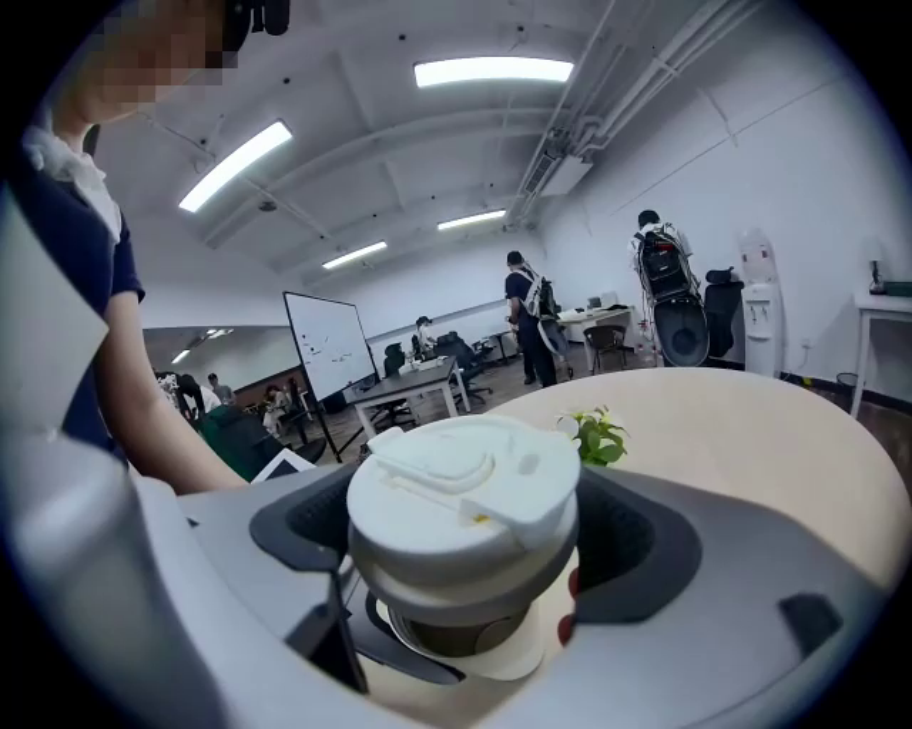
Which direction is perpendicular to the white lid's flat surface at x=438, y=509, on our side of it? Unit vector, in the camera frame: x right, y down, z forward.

[-0.14, -0.84, -0.53]

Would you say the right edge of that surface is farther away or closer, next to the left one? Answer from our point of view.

closer

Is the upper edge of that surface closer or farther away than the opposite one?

farther away

